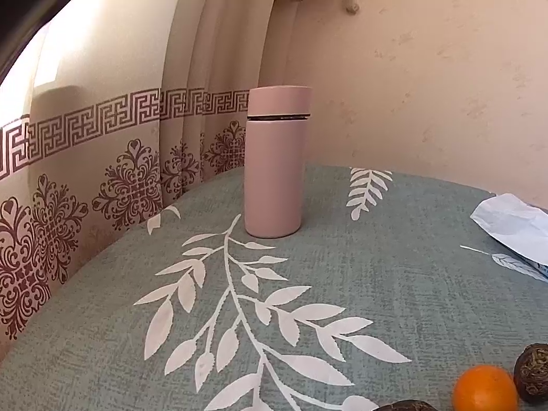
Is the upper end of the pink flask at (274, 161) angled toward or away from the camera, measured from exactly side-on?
toward the camera

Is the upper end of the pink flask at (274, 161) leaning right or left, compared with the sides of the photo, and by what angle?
right by 2°

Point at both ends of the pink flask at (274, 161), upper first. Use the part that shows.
(279, 85) and (274, 237)

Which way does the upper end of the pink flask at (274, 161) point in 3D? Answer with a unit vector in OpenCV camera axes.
[-0.04, -0.94, -0.33]

